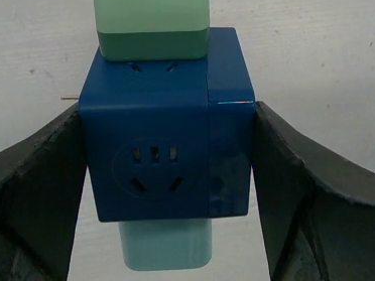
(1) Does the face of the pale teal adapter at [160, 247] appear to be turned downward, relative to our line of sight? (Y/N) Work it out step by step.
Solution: Normal (right, down, forward): x=0.08, y=0.57, z=-0.82
Result: Y
